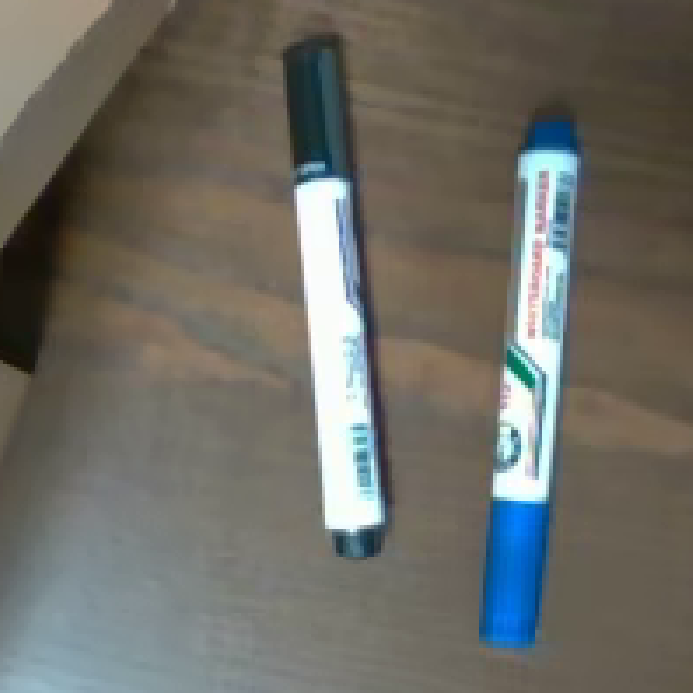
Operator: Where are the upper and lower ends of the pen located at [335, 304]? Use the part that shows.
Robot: [307, 38] and [360, 558]
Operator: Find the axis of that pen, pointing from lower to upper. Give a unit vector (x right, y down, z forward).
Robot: (-0.11, -0.99, 0.12)
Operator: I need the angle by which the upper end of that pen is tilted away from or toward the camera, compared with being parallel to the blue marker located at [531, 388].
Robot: 1° away
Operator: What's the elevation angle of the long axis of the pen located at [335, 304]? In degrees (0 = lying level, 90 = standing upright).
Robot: 1°
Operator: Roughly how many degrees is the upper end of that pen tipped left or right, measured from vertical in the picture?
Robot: 6° left
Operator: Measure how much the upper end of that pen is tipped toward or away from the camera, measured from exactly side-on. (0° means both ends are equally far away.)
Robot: 10° away
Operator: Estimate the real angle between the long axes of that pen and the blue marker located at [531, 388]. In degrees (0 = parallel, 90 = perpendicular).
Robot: 10°
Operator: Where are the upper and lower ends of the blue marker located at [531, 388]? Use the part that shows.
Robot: [552, 120] and [510, 647]
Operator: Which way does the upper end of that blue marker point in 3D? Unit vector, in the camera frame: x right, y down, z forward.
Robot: (0.07, -0.99, 0.11)
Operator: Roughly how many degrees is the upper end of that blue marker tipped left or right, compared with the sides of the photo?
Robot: 5° right
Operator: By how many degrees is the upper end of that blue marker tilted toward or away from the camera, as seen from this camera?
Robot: 5° away
